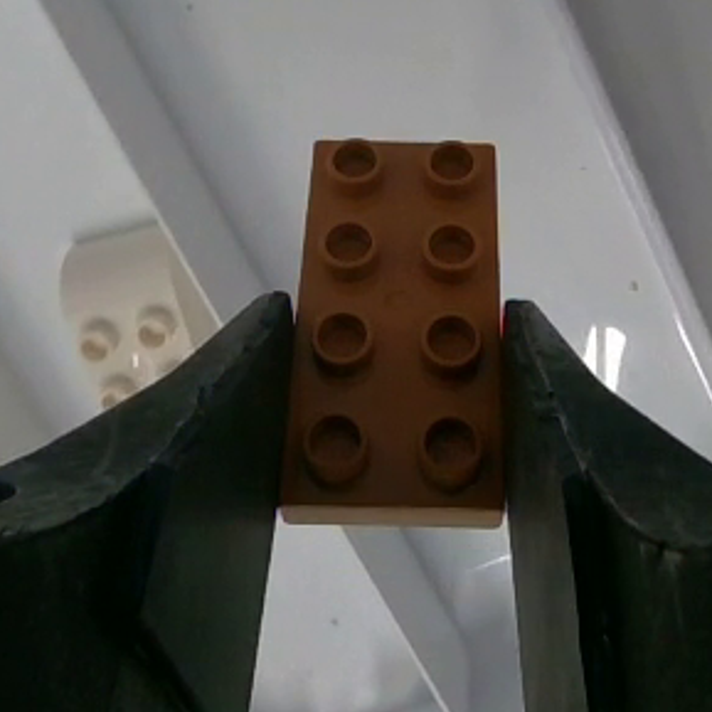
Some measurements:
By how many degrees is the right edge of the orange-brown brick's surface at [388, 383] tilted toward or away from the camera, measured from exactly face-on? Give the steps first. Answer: Normal (right, down, forward): x=-0.07, y=-0.42, z=-0.91
Result: Toward the camera by 3 degrees.
